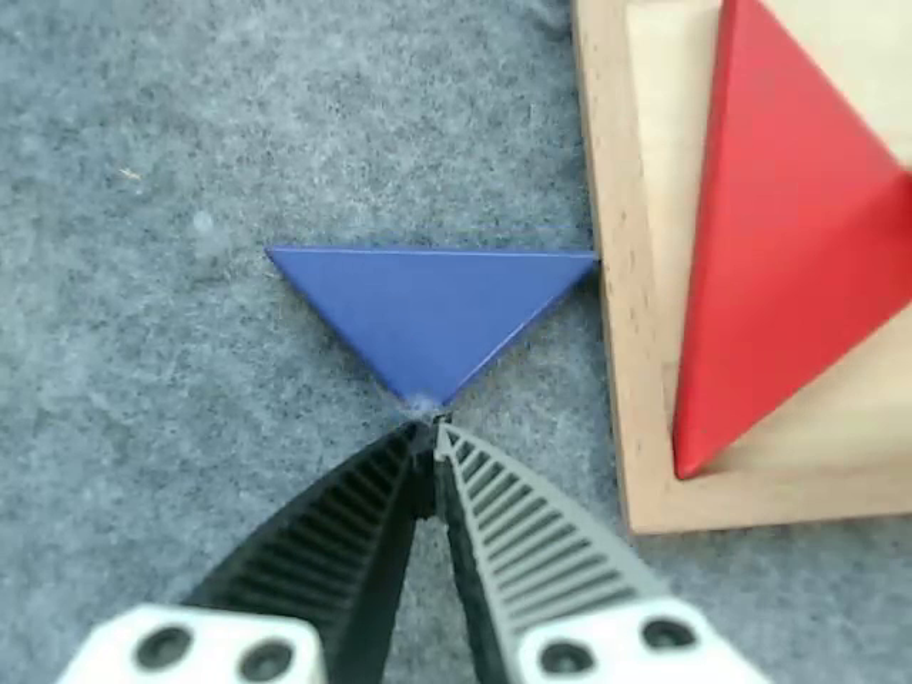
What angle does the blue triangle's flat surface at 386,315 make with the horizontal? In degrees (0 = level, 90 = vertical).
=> 10°
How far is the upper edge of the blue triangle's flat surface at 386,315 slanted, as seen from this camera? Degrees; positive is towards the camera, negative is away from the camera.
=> -6
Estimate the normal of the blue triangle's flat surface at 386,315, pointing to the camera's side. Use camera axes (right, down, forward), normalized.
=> (0.13, -0.06, -0.99)
